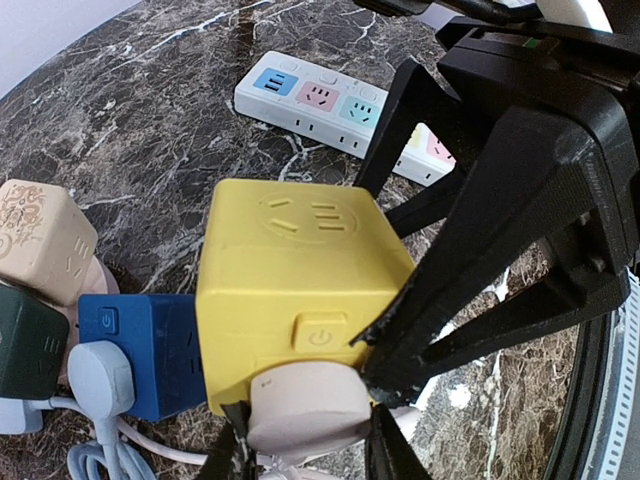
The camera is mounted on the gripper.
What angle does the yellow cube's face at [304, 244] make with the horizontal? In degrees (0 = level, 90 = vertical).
27 degrees
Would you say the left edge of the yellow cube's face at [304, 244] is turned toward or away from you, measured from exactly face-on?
toward
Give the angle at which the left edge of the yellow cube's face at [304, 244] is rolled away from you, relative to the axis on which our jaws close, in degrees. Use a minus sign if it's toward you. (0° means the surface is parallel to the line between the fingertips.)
-11
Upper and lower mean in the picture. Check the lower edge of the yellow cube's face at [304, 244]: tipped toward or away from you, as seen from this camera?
toward
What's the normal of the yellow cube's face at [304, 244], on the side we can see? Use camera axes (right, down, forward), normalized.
(0.18, -0.79, -0.58)
